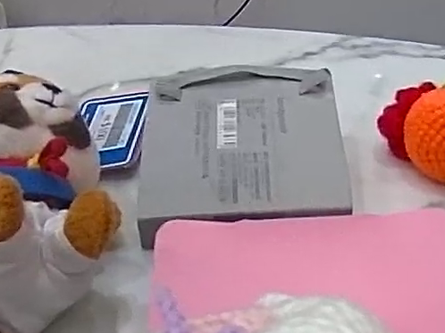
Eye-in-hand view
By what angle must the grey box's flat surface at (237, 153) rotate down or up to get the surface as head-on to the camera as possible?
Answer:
Turn it 43 deg down.
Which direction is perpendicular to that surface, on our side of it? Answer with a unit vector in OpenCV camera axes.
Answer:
(-0.05, -0.67, -0.74)
